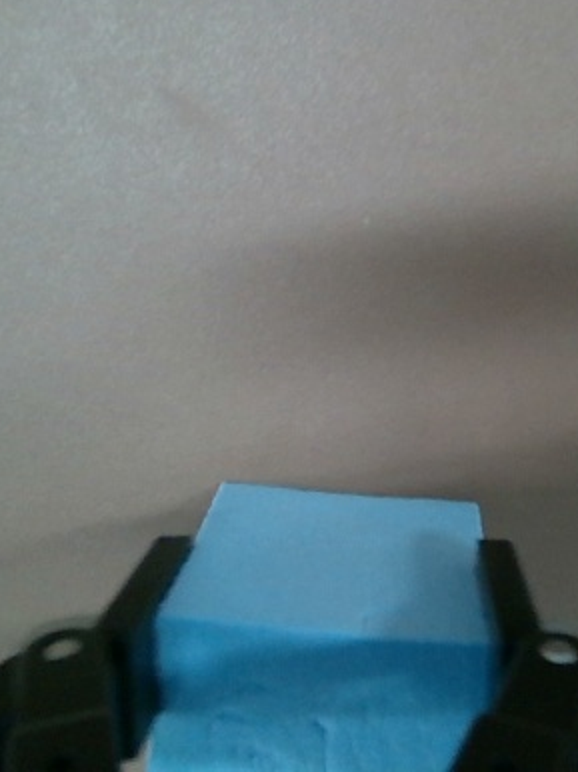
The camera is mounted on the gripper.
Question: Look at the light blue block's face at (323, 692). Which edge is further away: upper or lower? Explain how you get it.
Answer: Normal (right, down, forward): (-0.16, 0.13, -0.98)
Result: The lower edge.

